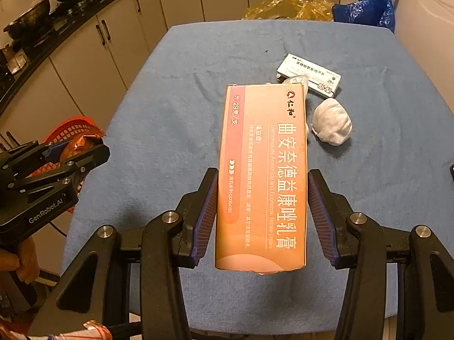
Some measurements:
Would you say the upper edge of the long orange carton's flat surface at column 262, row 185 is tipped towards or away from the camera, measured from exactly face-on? Away.
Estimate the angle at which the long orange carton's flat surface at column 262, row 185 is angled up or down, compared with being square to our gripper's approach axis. 42° up.
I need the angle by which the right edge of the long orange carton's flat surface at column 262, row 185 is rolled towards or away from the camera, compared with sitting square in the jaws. 5° towards.
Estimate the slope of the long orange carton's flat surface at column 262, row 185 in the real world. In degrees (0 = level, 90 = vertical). 16°.
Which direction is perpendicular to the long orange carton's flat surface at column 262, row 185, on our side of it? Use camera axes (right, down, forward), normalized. x=-0.22, y=-0.23, z=-0.95
